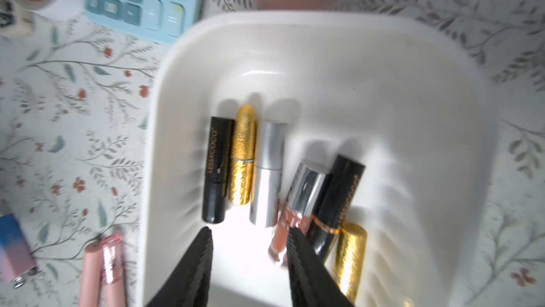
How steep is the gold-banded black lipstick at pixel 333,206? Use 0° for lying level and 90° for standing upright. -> 4°
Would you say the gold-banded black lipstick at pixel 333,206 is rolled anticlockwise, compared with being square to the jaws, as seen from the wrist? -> no
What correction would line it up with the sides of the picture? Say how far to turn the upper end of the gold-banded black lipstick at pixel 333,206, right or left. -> turn it 23° left
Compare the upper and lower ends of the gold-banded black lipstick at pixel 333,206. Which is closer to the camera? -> upper
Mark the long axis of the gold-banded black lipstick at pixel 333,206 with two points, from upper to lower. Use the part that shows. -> 353,159 and 312,255
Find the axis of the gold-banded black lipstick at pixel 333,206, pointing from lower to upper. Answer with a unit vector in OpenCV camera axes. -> (0.38, -0.91, -0.17)
